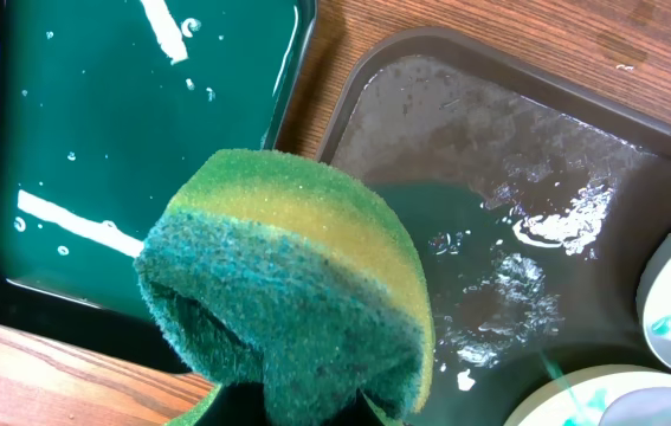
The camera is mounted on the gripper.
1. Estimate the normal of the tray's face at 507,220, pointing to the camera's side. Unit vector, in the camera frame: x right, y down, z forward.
x=0.06, y=0.36, z=-0.93
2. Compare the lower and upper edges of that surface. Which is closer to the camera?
Upper
